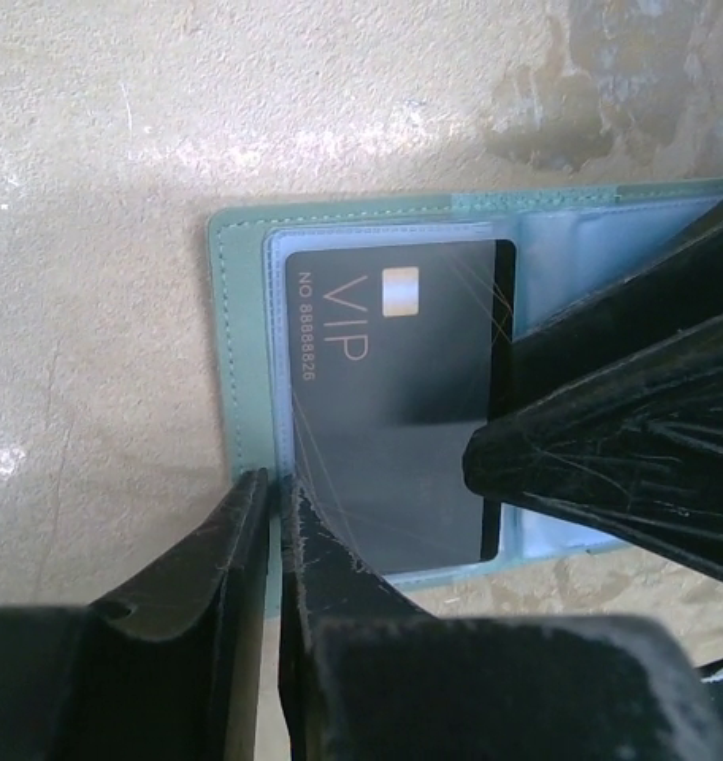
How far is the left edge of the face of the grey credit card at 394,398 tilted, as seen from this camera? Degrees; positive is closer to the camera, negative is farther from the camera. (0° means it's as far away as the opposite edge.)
18
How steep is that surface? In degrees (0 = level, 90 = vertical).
4 deg.
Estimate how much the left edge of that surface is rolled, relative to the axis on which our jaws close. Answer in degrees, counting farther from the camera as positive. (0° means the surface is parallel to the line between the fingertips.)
-9
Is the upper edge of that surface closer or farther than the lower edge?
Closer.
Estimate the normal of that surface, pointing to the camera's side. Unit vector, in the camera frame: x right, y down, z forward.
(0.26, 0.24, -0.94)
